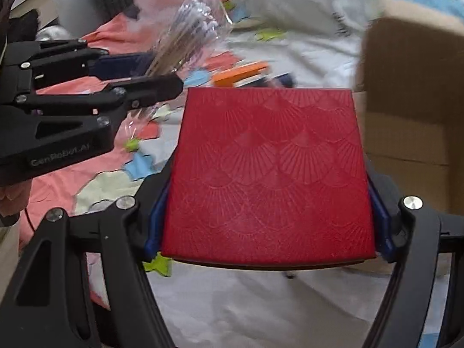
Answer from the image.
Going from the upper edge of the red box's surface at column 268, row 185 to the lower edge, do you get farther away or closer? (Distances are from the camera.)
Closer.
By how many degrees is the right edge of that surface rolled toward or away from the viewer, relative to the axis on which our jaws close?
1 deg toward.
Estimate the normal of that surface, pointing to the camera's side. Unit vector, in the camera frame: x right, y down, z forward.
x=-0.13, y=-0.33, z=-0.94
